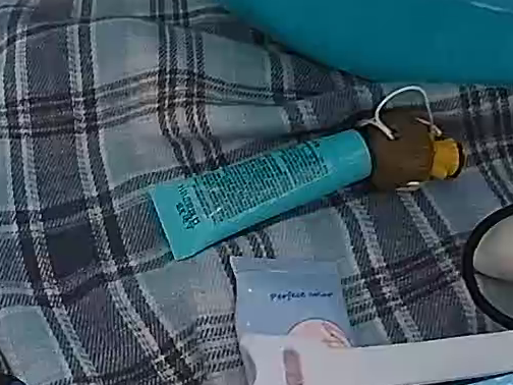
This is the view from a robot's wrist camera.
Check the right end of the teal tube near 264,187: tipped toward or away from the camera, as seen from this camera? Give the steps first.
Ends: right 367,145; left 163,229
Axis, left to right (right, down, forward): (0.92, -0.38, 0.13)
Result: Away from the camera.
